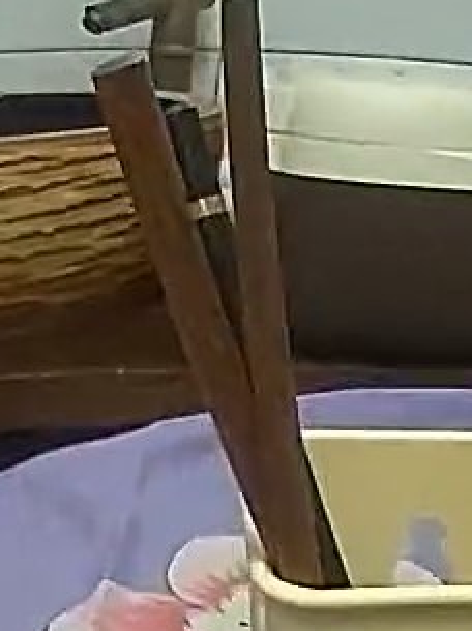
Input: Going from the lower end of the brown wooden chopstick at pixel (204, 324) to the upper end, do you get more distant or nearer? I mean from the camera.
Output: Nearer.
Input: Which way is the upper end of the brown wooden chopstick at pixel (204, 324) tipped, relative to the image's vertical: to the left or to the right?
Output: Left.
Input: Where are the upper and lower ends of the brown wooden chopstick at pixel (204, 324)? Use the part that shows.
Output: (120, 63) and (297, 585)
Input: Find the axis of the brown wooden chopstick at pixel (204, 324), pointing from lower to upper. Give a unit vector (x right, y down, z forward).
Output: (-0.30, -0.88, -0.36)
